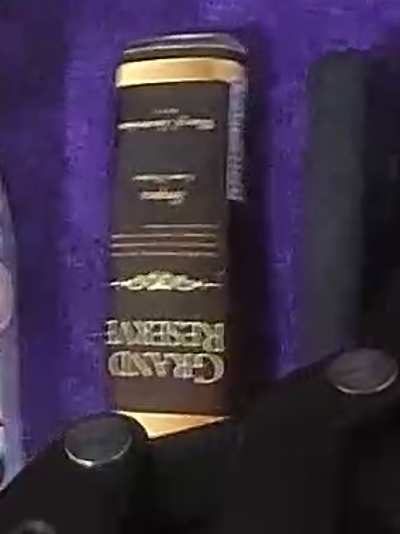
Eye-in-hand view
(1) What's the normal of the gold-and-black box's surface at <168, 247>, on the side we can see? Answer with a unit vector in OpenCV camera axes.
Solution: [-0.36, -0.17, -0.92]
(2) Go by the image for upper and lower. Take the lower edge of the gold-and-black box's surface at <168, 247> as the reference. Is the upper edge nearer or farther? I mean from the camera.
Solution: Farther.
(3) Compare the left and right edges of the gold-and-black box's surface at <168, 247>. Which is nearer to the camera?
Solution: The right edge.
